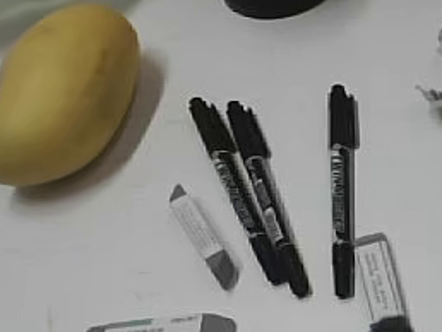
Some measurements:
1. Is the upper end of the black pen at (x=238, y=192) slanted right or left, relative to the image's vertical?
Left.
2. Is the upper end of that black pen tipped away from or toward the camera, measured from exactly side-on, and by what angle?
44 deg away from the camera.
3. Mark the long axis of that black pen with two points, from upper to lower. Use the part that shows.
(x=198, y=97) and (x=277, y=284)
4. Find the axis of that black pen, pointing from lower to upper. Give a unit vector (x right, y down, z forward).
[-0.25, -0.66, 0.71]
